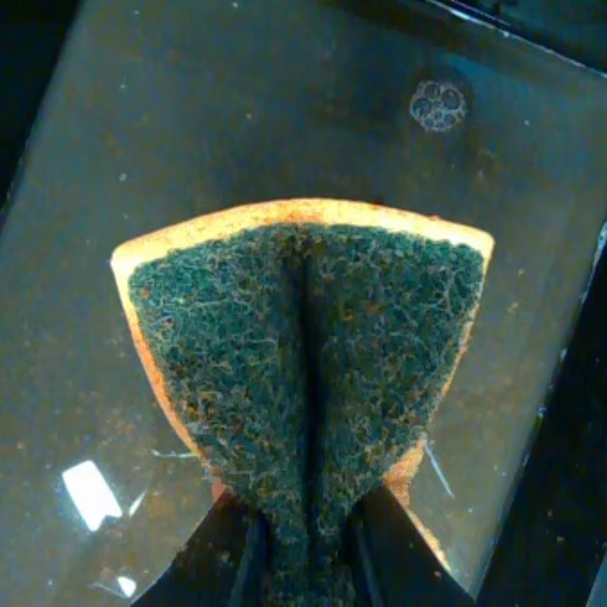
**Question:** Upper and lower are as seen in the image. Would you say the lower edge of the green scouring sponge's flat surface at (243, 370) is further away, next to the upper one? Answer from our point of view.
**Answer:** No

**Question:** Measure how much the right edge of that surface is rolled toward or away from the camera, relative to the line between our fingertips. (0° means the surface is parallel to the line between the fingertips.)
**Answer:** Away by 2 degrees

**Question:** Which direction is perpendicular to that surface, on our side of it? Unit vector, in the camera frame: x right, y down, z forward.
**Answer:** (0.04, -0.31, -0.95)

